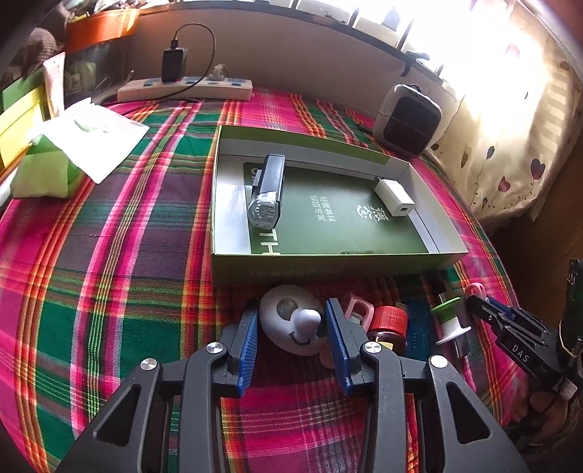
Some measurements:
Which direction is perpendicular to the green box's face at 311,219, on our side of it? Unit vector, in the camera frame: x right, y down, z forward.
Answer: (0.28, -0.60, -0.75)
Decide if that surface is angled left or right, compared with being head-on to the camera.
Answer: right
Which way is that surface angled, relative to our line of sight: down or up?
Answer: up
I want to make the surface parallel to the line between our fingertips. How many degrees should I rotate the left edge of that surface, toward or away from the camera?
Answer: turn it away from the camera by 15 degrees
